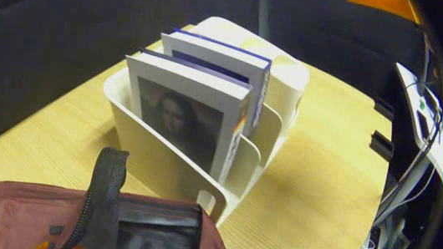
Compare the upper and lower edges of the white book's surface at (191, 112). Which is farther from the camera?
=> the lower edge
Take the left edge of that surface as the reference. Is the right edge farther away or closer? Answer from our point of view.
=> closer
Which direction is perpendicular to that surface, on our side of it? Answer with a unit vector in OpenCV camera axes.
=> x=-0.52, y=0.51, z=-0.68
